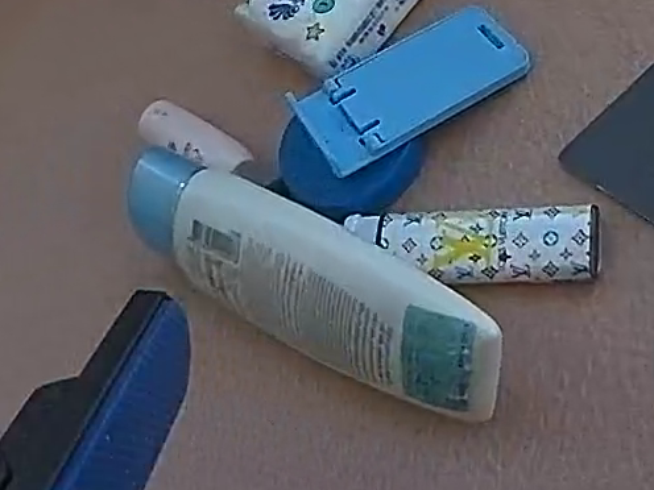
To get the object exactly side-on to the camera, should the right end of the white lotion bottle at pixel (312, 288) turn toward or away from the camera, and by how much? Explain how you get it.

Ends: right (505, 389); left (125, 177)
Axis, left to right (right, down, forward): [0.76, 0.39, -0.53]
Result: Turn it away from the camera by 34 degrees.

